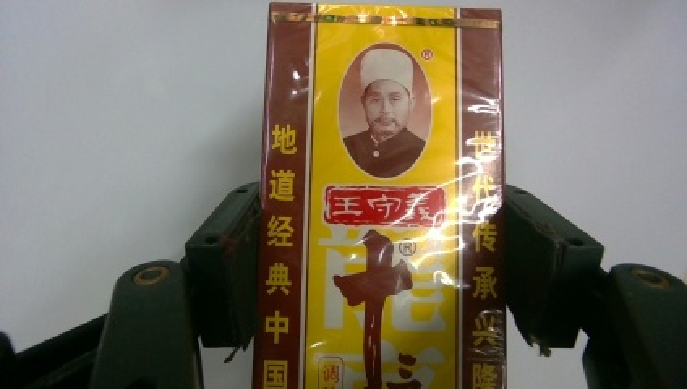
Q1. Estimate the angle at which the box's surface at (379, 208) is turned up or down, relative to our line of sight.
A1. up by 3°

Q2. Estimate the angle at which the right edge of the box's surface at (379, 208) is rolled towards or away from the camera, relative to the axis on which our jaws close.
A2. 0°

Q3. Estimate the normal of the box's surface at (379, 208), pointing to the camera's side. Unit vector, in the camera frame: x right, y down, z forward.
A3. (0.01, -0.09, -1.00)

